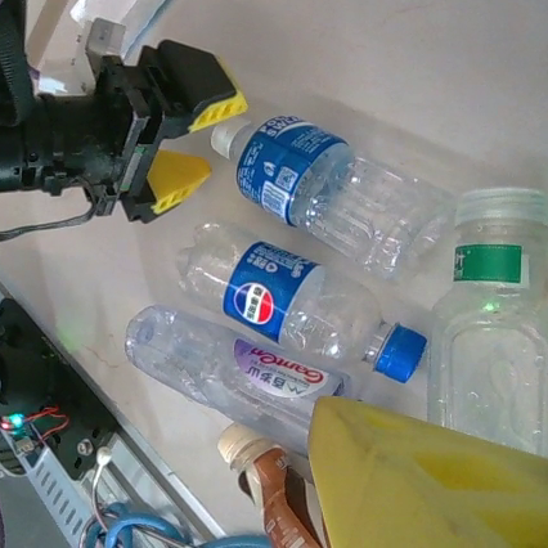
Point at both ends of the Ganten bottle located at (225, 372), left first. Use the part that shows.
(127, 327) and (334, 423)
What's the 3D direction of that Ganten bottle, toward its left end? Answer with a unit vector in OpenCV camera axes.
[-0.86, -0.25, 0.44]
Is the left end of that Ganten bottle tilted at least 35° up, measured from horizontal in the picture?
no
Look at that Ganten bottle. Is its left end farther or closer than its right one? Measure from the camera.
farther
